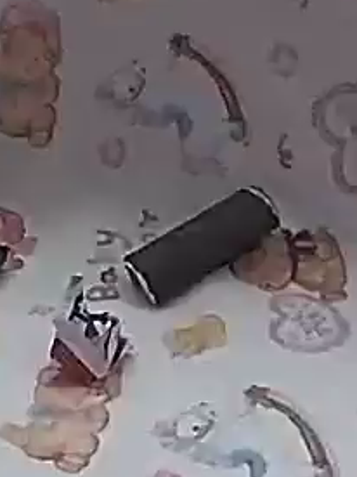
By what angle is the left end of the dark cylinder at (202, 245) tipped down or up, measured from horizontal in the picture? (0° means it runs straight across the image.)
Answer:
down by 31°
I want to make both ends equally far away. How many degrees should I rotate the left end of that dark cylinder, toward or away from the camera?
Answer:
turn it away from the camera by 21°
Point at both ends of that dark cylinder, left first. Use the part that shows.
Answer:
(131, 287) and (273, 203)
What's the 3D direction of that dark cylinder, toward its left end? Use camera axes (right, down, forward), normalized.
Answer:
x=-0.81, y=0.47, z=-0.35
